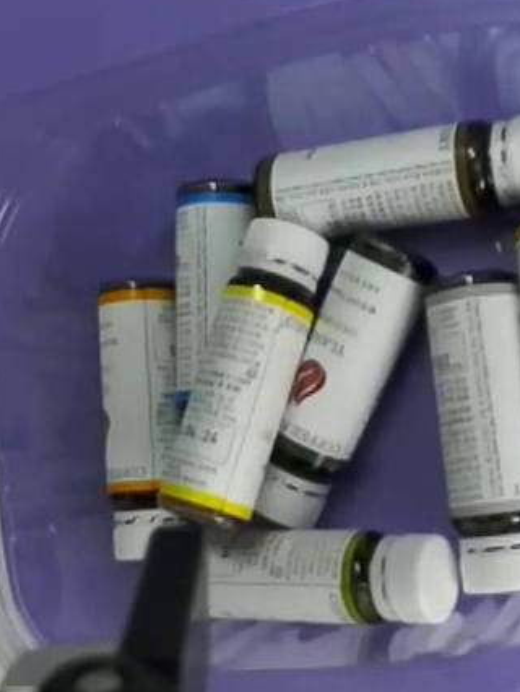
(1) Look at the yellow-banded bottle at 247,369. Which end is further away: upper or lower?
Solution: upper
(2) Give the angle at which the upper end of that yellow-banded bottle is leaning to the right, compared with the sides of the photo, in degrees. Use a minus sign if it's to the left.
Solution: 17
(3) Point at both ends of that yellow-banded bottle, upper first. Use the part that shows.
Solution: 292,222 and 202,515
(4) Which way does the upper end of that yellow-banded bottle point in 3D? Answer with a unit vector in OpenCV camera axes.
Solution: (0.29, -0.94, 0.18)
